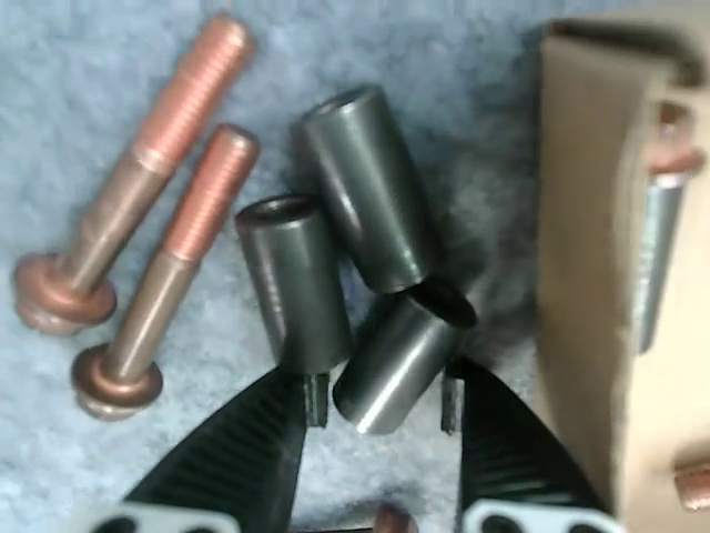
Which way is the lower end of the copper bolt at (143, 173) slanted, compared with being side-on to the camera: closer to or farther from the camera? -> Farther from the camera
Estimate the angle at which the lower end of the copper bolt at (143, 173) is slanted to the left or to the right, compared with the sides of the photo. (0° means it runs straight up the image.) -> To the left by 32°
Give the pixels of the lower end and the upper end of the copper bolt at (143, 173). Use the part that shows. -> (44, 332) and (237, 21)
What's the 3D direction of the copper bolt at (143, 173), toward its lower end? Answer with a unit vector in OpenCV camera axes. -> [-0.62, 0.67, 0.40]
